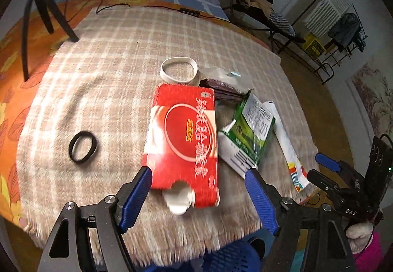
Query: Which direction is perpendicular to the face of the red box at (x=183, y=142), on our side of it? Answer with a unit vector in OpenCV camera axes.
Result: (0.13, -0.41, -0.90)
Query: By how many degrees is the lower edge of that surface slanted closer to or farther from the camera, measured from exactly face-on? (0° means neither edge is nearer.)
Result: closer by 22°
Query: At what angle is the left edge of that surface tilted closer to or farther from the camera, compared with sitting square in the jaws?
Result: closer by 7°
